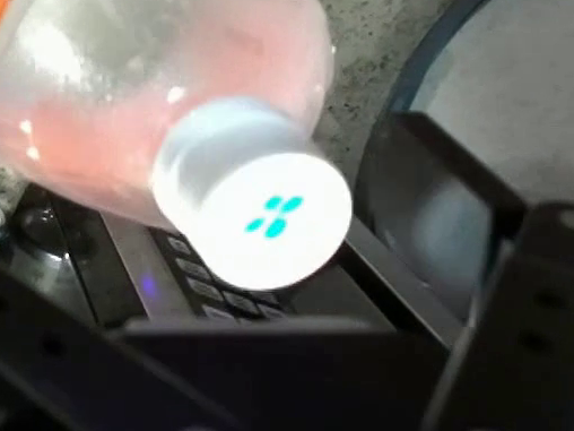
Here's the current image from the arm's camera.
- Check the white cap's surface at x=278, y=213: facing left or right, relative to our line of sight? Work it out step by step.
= Normal (right, down, forward): [0.44, 0.56, -0.70]
Result: Right
